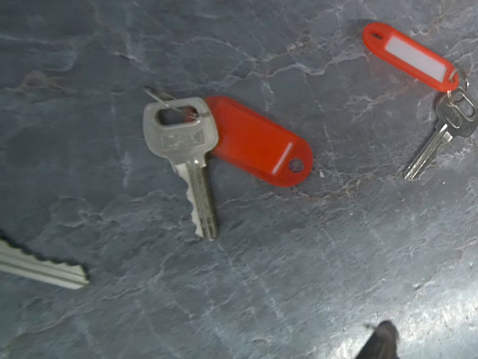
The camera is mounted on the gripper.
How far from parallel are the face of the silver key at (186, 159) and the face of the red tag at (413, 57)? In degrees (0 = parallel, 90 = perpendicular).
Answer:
43°
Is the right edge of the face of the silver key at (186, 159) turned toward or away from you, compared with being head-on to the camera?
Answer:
toward
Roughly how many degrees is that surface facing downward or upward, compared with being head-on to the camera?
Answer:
8° down
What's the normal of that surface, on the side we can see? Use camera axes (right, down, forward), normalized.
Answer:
x=-0.35, y=0.17, z=-0.92
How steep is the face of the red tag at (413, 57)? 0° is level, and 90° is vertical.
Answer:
36°
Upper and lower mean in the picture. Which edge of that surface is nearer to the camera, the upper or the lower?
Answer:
lower
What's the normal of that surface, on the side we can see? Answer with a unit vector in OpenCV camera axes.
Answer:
x=-0.01, y=-0.48, z=-0.88
